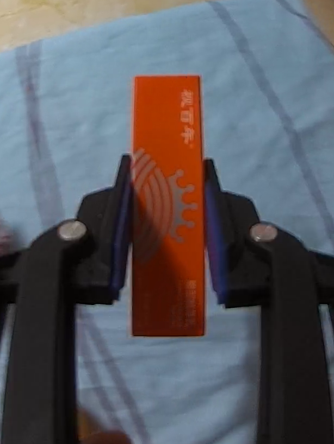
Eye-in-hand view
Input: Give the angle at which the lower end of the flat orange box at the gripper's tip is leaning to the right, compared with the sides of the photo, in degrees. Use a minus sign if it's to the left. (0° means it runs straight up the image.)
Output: 1
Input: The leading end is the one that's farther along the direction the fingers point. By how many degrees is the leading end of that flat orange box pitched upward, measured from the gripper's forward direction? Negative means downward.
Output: 52
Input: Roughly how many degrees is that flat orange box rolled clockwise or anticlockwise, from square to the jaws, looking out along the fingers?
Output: 1° anticlockwise
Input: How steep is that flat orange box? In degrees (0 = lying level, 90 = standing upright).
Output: 7°
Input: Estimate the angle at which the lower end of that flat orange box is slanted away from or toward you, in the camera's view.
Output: 3° toward me
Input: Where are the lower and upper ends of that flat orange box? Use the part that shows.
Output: (169,337) and (166,75)
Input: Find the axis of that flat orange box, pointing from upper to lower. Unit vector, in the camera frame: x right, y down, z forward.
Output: x=0.01, y=1.00, z=0.00
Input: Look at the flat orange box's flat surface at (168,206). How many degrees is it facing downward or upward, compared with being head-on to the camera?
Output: 2° upward
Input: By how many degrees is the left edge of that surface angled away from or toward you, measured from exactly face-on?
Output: 1° toward me
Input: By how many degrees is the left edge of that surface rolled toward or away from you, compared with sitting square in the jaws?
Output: 0°
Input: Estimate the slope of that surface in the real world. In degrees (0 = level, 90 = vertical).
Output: 8°
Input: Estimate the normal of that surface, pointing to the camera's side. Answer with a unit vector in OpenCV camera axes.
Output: x=0.02, y=0.01, z=-1.00
